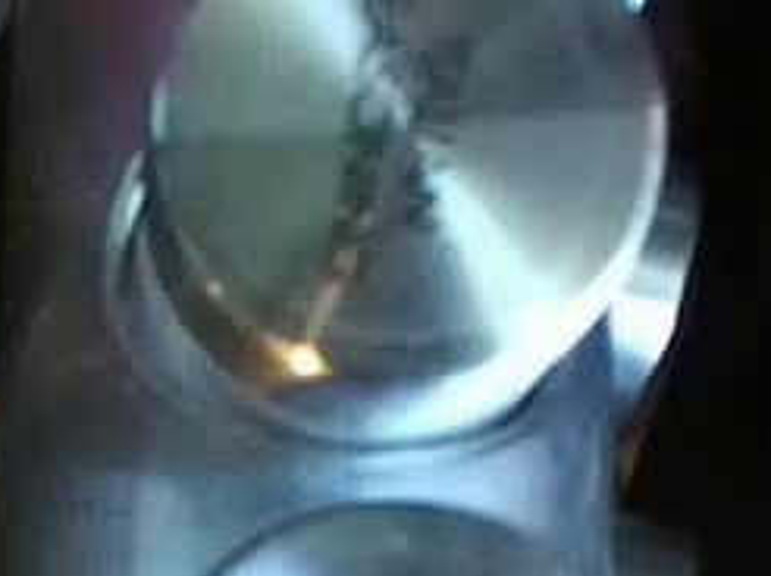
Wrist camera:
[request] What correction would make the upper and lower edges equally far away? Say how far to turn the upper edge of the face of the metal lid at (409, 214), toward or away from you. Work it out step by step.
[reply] Normal (right, down, forward): x=0.07, y=-0.31, z=-0.95
Result: Turn it toward me by 20 deg.
